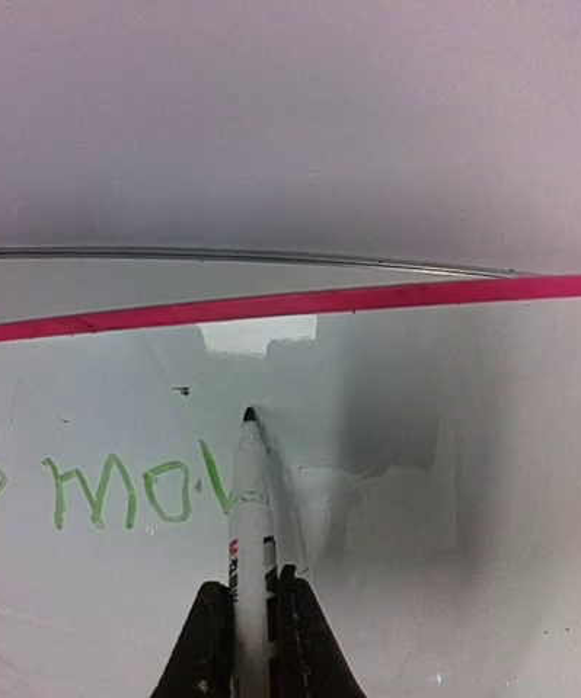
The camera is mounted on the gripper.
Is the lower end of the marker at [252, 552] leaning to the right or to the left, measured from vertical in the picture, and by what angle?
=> 1° to the right
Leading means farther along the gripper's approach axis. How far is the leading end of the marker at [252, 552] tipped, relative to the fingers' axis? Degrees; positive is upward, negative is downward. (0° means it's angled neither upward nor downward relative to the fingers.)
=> -4
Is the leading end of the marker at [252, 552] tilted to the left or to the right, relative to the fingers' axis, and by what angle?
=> 1° to the left
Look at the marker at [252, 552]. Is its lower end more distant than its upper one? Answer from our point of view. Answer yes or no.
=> no
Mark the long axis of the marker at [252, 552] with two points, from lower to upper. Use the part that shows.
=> [255, 697] and [249, 407]
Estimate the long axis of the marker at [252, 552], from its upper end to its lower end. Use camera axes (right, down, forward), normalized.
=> [0.08, 0.38, -0.92]
